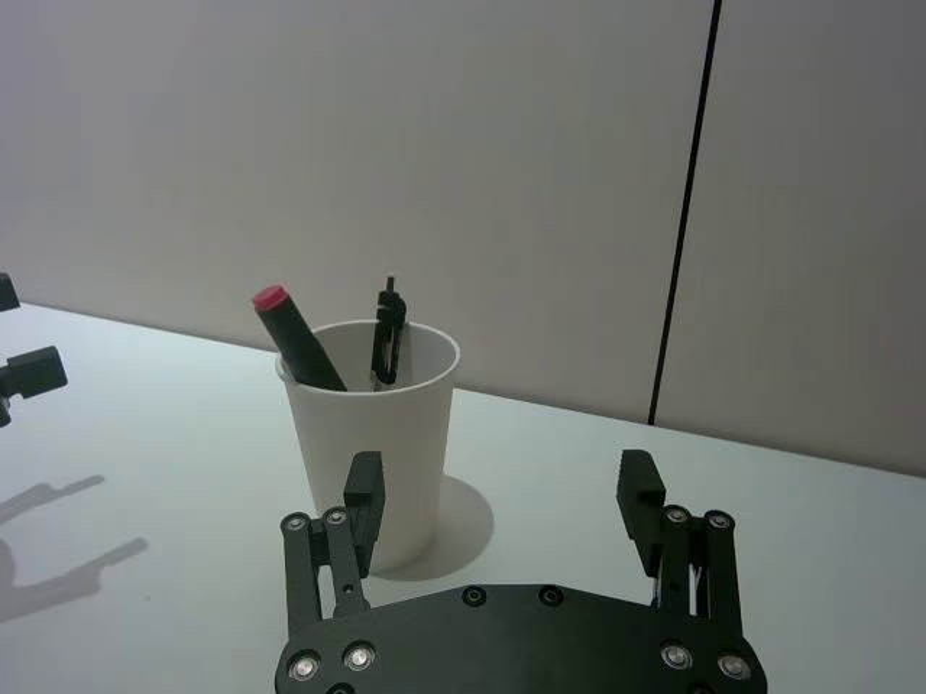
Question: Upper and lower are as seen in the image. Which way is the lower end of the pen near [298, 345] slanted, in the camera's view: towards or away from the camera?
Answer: away

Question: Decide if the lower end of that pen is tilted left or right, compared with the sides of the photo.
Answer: right

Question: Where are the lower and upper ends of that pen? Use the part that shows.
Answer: [334, 397] and [261, 291]

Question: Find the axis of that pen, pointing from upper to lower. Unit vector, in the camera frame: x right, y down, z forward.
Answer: (0.35, 0.73, 0.58)

